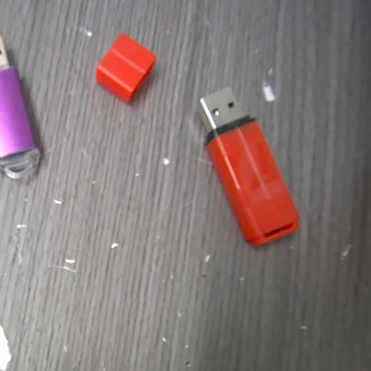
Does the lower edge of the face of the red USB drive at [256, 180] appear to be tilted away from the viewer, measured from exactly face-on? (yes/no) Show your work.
Normal (right, down, forward): [0.36, -0.30, -0.88]
Result: no

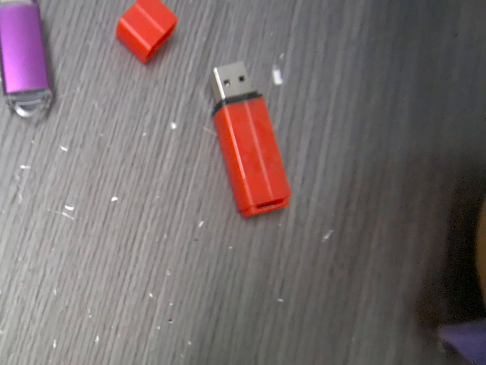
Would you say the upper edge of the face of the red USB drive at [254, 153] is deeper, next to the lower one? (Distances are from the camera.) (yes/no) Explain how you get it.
Normal (right, down, forward): [0.55, -0.27, -0.79]
Result: yes

